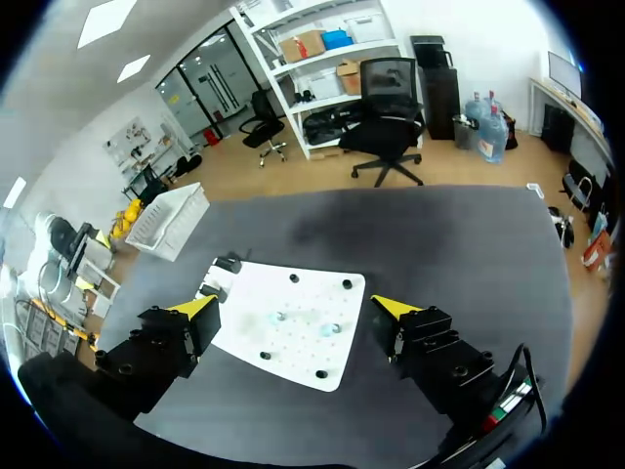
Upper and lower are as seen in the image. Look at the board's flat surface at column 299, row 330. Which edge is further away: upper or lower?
the upper edge
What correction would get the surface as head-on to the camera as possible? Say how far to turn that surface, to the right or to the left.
turn it 23° to the right
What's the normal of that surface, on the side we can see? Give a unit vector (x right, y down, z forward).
x=-0.33, y=-0.60, z=-0.72
